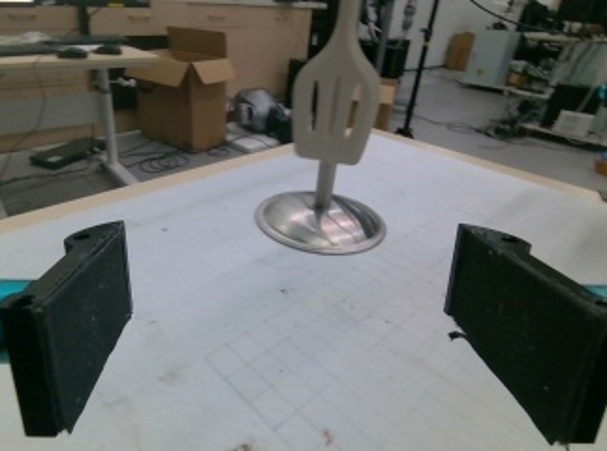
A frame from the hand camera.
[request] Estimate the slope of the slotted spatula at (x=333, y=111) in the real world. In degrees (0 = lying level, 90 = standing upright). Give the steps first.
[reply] Ends: lower (x=319, y=208); upper (x=349, y=0)
Axis, upper to lower (right, down, forward): [-0.11, 0.86, 0.50]
Up: [0.12, -0.86, -0.50]
Result: 89°
